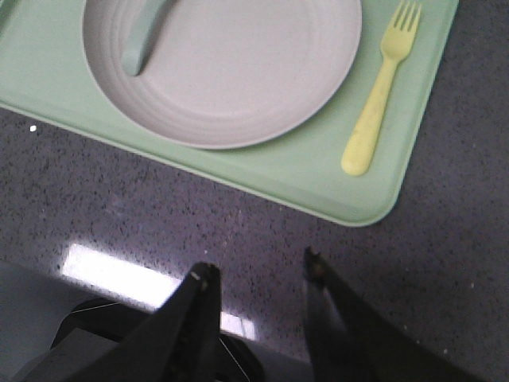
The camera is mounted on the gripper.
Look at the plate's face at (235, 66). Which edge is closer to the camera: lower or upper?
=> Lower.
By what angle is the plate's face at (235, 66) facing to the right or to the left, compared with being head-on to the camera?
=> 5 deg left.
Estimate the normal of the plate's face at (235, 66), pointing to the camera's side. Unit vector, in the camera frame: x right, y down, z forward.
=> x=-0.03, y=-0.17, z=-0.98
